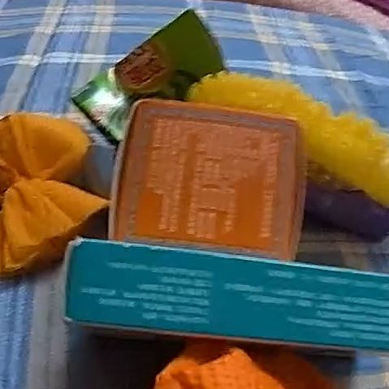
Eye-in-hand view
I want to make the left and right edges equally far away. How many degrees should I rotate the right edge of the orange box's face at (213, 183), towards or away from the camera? turn it 4 deg towards the camera
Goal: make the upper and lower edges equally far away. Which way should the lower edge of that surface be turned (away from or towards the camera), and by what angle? turn it 20 deg away from the camera
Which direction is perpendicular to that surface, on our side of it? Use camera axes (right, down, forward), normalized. (0.03, -0.32, -0.95)
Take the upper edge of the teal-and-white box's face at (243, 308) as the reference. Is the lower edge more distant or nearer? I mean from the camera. nearer
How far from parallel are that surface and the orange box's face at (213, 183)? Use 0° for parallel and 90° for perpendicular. 3 deg
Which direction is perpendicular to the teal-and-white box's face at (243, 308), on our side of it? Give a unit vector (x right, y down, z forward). (0.04, -0.37, -0.93)
